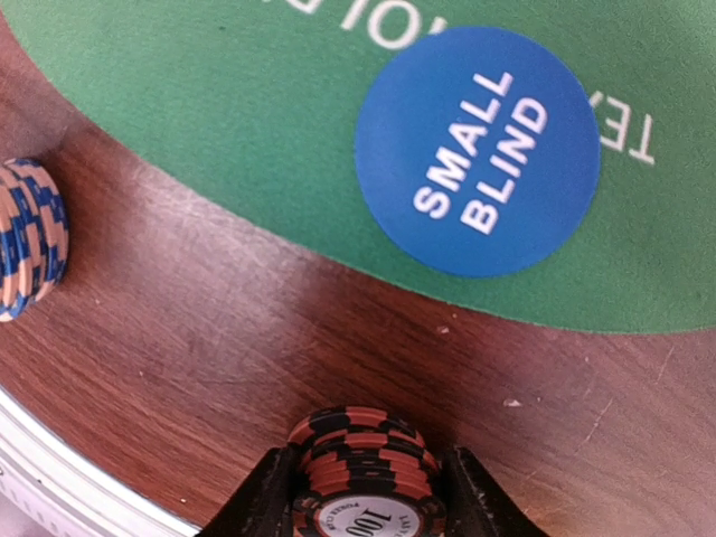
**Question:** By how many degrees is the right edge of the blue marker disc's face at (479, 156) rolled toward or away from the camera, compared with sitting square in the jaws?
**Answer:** 3 degrees toward

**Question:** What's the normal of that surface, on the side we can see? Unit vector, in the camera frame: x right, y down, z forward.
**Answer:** [-0.07, 0.31, -0.95]

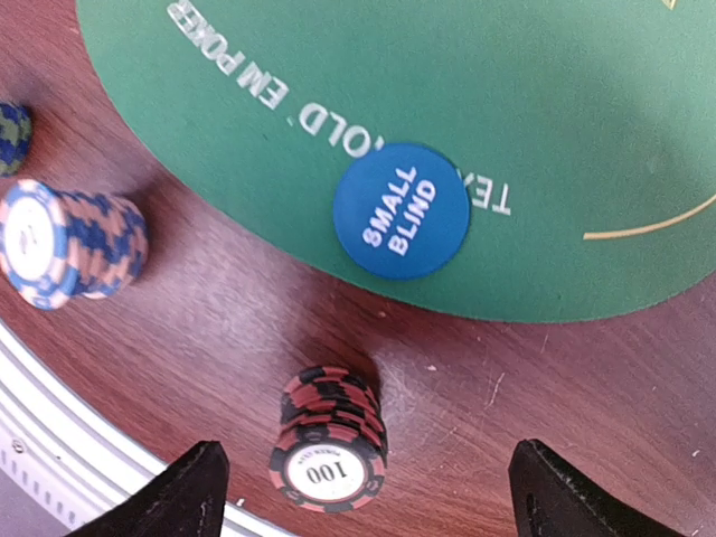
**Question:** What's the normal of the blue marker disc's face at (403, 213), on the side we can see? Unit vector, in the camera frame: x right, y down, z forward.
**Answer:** [-0.01, 0.15, -0.99]

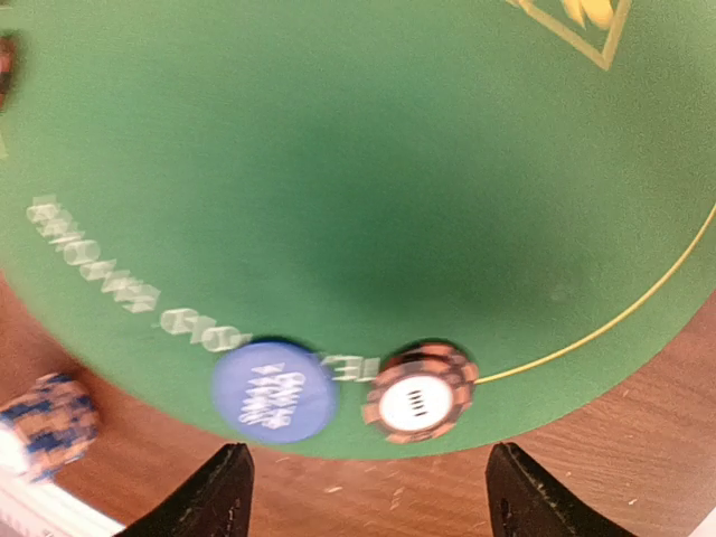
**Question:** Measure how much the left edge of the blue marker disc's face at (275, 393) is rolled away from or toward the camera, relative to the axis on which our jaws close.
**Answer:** 2 degrees toward

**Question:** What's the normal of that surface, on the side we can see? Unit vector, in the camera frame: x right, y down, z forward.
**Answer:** [0.02, 0.25, -0.97]

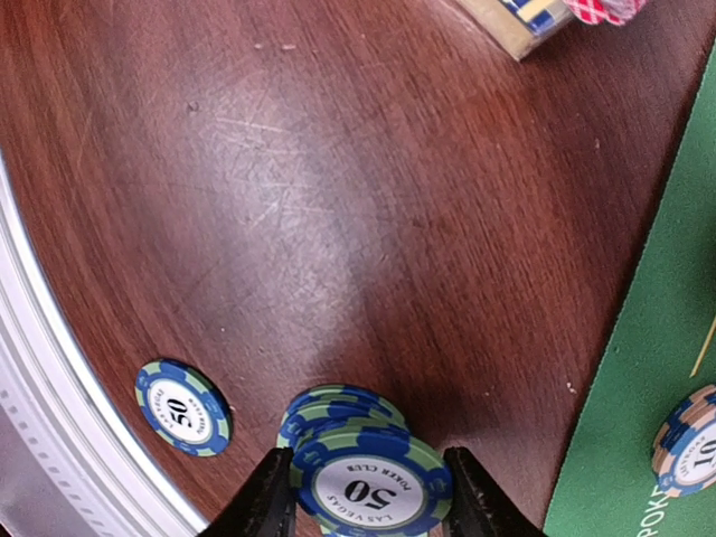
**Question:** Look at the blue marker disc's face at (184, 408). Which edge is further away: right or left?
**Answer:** Left

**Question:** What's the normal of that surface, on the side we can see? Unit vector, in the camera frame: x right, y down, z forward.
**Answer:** [-0.19, 0.26, -0.95]

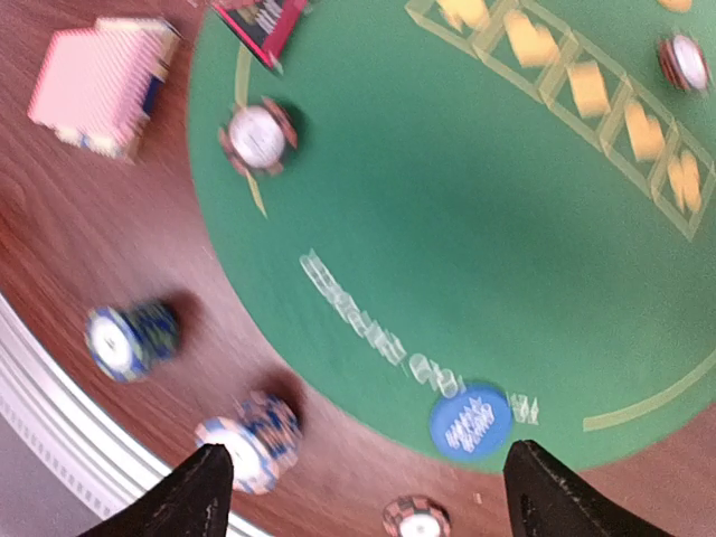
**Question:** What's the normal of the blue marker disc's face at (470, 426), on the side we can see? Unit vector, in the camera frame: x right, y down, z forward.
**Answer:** [-0.10, 0.06, -0.99]

